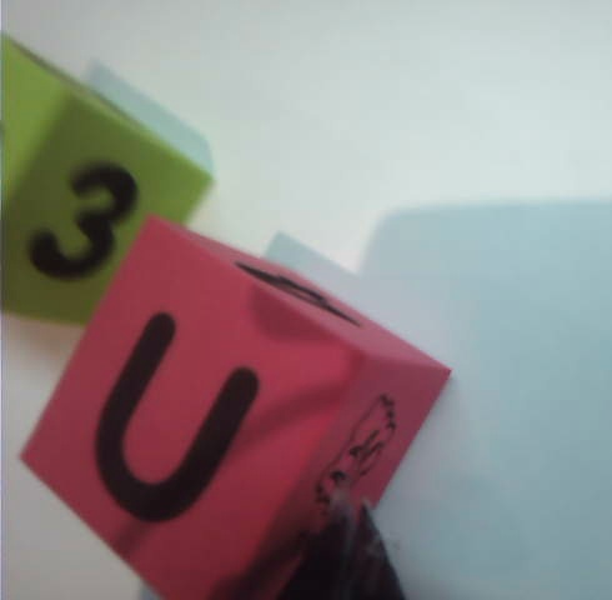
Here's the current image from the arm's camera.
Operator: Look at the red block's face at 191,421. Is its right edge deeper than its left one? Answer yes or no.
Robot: no
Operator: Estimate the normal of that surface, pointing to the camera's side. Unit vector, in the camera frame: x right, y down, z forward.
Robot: x=-0.47, y=-0.14, z=-0.87
